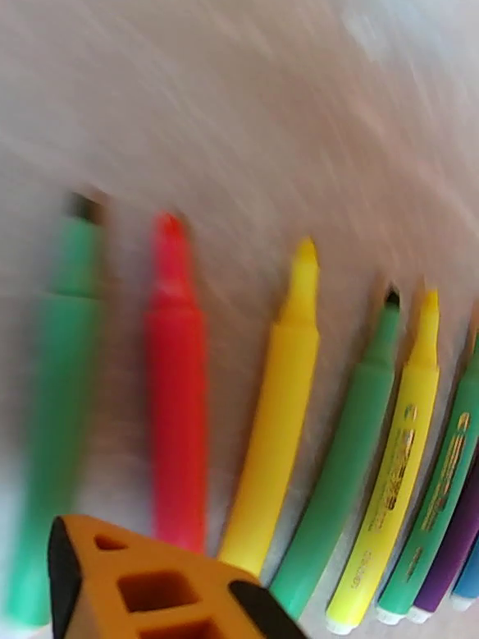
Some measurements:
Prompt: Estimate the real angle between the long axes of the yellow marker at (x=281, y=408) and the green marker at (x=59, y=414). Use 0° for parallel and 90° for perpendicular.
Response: 7 deg

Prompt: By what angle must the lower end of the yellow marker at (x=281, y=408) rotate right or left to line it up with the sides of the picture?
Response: Turn it right by 12 deg

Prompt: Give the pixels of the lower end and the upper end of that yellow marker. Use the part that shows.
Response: (x=235, y=572) and (x=305, y=238)

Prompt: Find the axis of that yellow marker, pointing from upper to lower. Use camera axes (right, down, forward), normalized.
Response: [-0.15, 0.98, -0.16]

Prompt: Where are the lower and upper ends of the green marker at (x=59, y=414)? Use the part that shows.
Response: (x=19, y=624) and (x=85, y=195)

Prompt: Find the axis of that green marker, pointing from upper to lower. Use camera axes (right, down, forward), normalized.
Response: [-0.09, 0.99, -0.06]

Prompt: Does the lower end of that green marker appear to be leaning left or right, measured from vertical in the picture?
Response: Left

